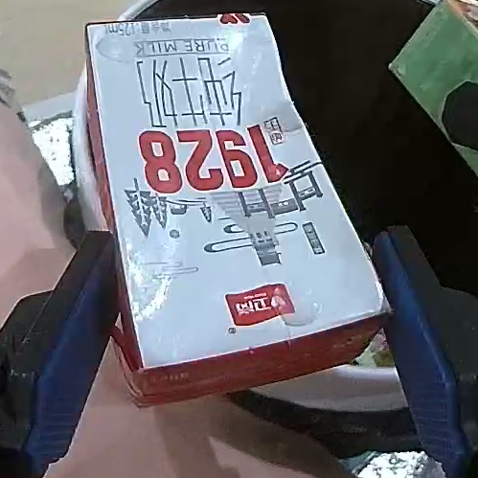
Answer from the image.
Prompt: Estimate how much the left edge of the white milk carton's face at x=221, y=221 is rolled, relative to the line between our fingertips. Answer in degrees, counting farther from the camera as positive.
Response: -7

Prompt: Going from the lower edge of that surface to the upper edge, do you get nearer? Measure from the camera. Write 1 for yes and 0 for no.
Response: 0

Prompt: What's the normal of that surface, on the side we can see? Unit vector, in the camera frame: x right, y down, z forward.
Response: (0.14, -0.45, -0.88)

